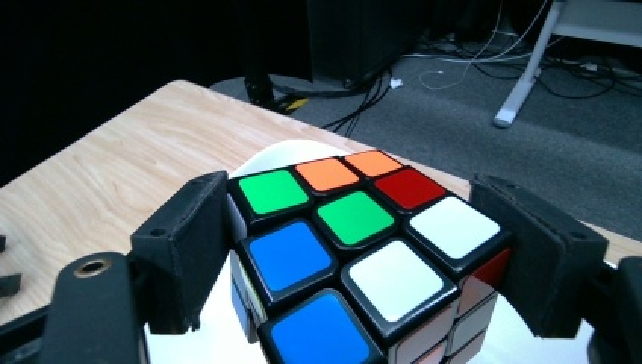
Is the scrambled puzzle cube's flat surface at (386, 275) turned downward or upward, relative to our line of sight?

up

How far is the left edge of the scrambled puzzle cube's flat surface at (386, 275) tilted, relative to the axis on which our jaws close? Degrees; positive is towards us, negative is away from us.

-1

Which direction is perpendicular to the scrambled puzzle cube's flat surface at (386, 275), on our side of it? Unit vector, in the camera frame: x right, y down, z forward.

[0.00, -0.75, -0.66]

